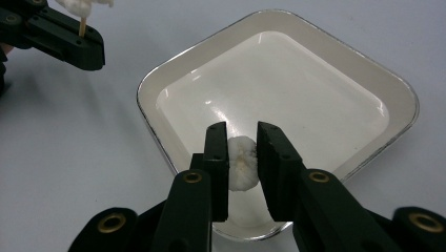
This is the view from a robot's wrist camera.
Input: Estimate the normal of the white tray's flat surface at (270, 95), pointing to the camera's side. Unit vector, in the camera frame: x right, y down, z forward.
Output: [-0.17, -0.52, -0.84]
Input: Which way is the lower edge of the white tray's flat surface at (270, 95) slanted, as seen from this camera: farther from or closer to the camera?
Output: closer to the camera
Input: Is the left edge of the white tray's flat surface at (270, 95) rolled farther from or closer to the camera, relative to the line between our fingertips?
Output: farther from the camera
